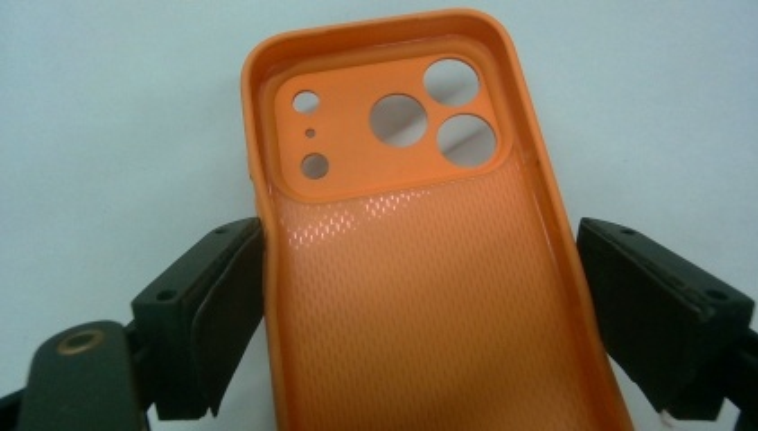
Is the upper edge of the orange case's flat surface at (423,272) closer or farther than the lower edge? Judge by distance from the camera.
farther
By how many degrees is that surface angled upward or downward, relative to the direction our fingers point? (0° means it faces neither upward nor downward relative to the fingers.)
35° upward
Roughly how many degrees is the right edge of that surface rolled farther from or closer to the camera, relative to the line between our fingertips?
1° closer to the camera
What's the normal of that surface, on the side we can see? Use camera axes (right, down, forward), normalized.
(-0.03, -0.28, -0.96)
